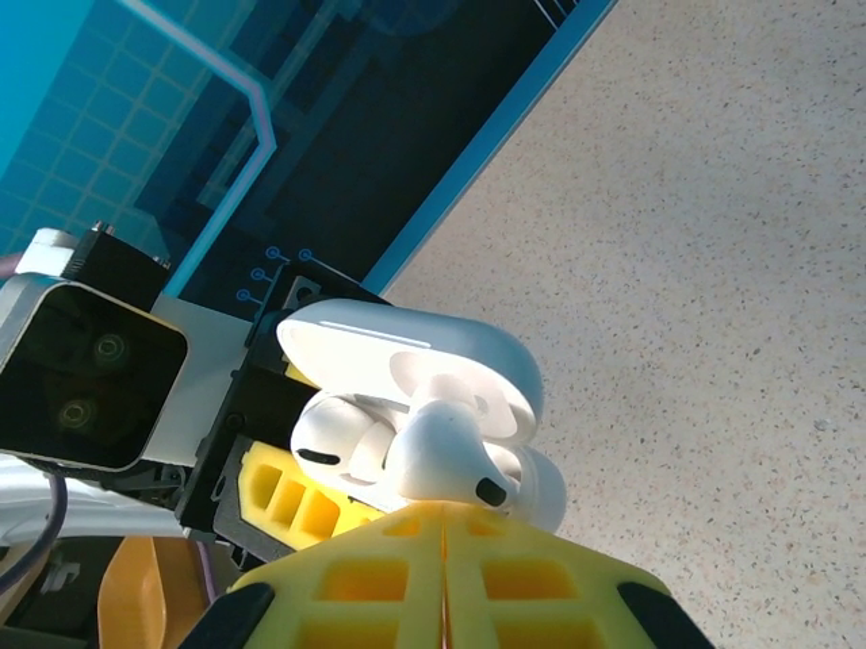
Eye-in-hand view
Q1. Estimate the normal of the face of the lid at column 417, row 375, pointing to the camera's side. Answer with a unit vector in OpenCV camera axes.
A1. [-0.45, 0.66, -0.61]

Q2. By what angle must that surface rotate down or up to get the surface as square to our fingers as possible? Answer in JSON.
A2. {"turn": "up", "degrees": 21}

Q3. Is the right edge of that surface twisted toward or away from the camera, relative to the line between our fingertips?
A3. Toward.

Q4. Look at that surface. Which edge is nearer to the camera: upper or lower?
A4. Upper.

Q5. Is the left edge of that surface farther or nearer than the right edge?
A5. Farther.

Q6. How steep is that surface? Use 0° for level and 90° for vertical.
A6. 62 deg.

